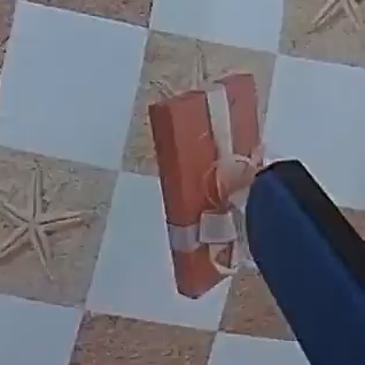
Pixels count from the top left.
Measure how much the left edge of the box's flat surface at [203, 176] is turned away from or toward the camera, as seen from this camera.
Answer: toward the camera by 14 deg
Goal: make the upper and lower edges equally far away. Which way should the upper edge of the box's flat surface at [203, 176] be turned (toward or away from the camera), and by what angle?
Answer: turn it away from the camera by 2 deg
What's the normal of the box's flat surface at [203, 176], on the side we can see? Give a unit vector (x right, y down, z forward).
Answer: (0.21, 0.05, -0.98)
